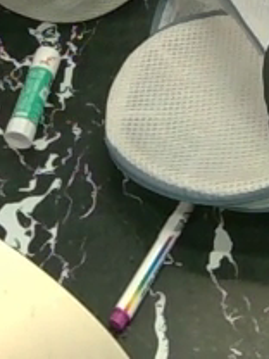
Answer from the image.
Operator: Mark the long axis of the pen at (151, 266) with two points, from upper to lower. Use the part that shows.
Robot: (188, 201) and (112, 333)
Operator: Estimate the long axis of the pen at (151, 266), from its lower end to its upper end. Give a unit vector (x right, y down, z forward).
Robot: [0.49, -0.72, 0.50]
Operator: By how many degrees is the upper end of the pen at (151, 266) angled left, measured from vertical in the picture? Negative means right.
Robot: -30
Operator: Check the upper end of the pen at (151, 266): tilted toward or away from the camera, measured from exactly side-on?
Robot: away
